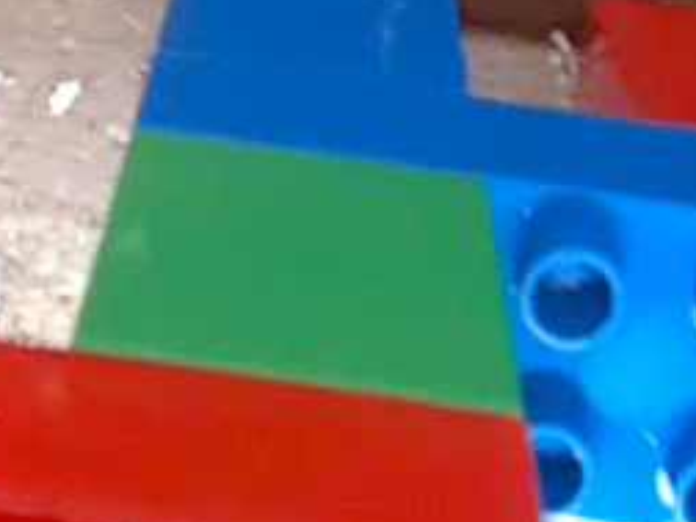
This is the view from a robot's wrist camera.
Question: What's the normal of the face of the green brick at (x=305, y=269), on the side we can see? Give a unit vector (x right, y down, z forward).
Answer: x=0.05, y=-0.90, z=-0.42

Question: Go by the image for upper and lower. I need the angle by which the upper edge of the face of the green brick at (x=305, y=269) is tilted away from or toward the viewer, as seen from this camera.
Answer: 65° away

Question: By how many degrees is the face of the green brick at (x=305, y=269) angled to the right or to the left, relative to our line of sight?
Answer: 6° right

